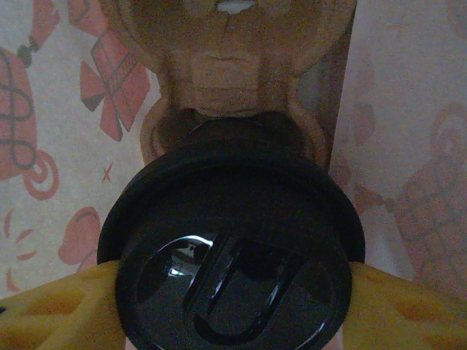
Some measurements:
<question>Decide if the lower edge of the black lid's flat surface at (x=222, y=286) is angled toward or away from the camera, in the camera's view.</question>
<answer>away</answer>
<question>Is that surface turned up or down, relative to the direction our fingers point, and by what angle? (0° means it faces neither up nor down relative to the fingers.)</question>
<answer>2° up</answer>
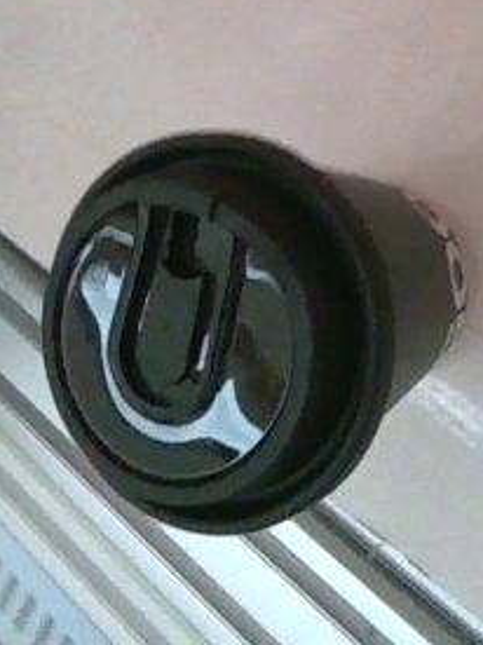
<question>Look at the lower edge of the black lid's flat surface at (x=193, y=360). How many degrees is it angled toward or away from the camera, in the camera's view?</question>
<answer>8° away</answer>
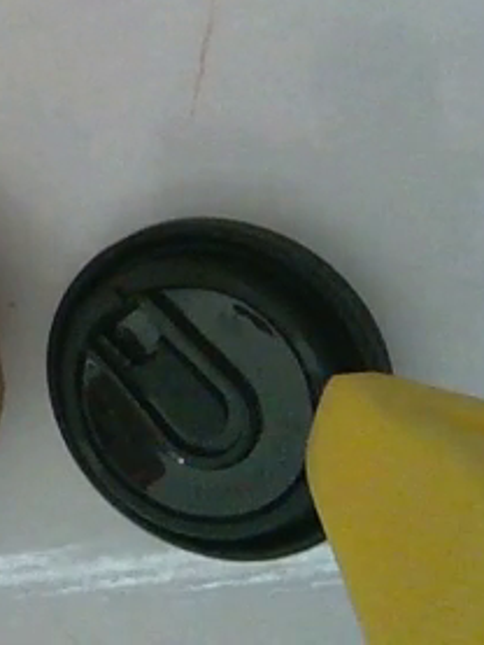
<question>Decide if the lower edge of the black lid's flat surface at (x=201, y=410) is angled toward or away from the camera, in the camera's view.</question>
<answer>away</answer>
